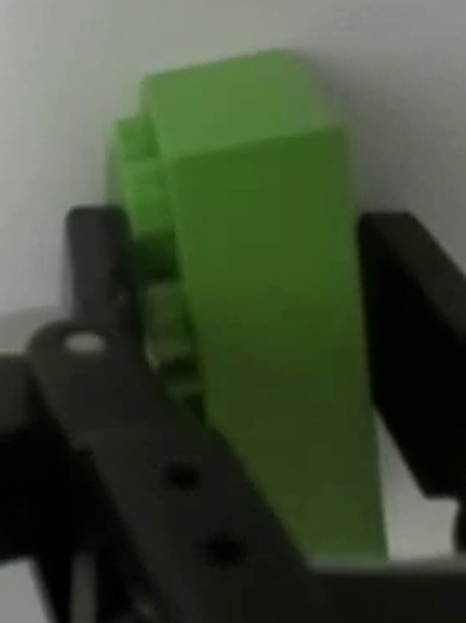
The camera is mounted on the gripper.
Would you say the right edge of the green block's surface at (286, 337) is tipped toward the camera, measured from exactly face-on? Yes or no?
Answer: no
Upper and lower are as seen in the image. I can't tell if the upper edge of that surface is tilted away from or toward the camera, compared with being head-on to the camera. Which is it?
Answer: toward
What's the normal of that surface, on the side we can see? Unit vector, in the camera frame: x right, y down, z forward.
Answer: (0.15, 0.44, -0.89)
